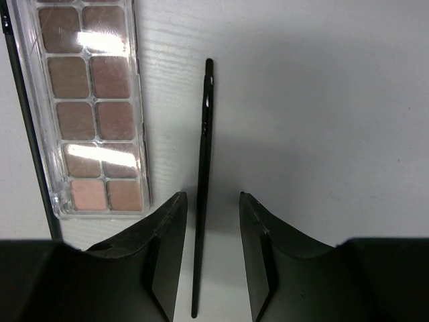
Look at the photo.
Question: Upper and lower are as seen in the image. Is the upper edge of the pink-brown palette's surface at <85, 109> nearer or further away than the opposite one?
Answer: Nearer

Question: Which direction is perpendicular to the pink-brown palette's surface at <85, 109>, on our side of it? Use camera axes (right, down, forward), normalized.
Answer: [-0.05, 0.34, -0.94]

